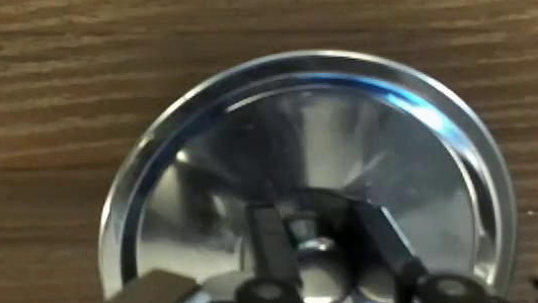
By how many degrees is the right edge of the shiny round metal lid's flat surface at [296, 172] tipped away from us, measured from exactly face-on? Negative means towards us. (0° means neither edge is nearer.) 2
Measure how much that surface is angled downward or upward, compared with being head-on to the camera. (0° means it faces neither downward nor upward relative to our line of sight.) Down by 14 deg.
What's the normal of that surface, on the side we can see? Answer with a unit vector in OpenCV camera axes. x=0.00, y=0.21, z=-0.98
